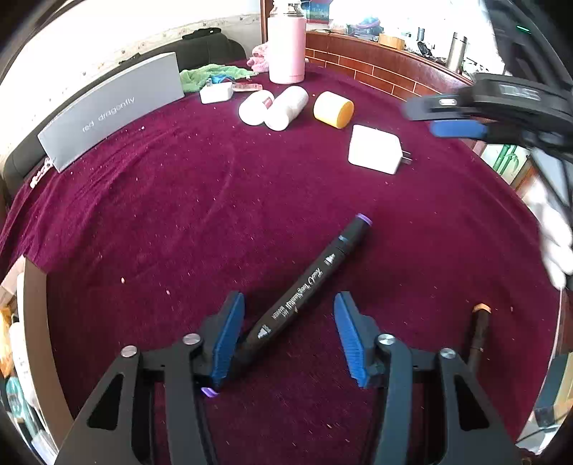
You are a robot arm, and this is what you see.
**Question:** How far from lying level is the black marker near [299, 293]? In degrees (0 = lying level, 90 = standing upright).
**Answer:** 1 degree

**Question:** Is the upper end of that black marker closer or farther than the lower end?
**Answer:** farther

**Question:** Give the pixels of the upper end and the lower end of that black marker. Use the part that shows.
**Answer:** [366, 216] and [229, 366]

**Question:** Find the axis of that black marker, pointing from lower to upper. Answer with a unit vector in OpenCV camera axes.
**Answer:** [0.67, -0.62, 0.41]

